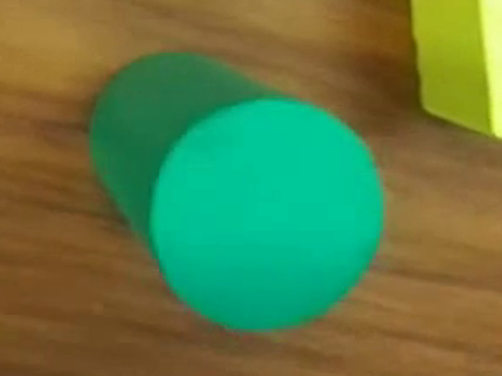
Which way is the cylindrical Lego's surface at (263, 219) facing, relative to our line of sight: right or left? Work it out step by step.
Normal (right, down, forward): (0.19, 0.27, -0.94)
Result: Right
